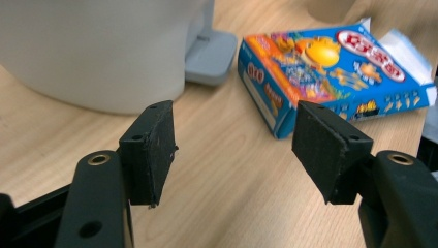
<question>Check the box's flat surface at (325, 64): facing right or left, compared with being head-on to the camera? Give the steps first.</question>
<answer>Normal (right, down, forward): (0.15, -0.57, -0.81)
Result: Right</answer>
